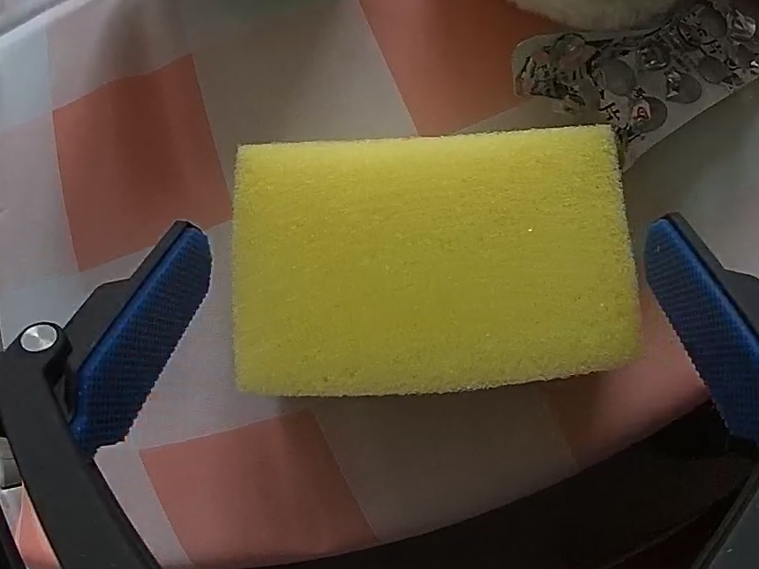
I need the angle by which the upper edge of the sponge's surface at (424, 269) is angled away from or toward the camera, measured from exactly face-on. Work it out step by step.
Normal (right, down, forward): (-0.08, -0.03, -1.00)
Result: 3 deg away

